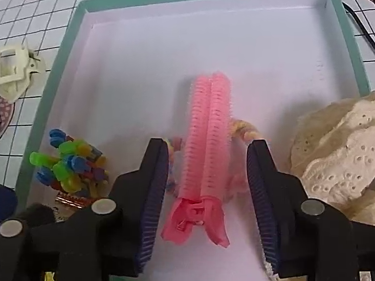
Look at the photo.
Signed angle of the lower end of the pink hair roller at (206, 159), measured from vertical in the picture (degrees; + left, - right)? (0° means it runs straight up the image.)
7
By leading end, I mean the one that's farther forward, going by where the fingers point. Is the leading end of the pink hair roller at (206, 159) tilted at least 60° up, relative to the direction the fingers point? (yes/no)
no
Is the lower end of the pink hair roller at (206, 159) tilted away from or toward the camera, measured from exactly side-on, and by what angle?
21° toward
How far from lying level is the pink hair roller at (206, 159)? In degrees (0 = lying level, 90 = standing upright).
1°
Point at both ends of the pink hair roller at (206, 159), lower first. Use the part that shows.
(195, 246) and (215, 72)
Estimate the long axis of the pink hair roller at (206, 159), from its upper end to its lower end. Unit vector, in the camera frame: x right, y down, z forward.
x=-0.13, y=0.92, z=-0.38
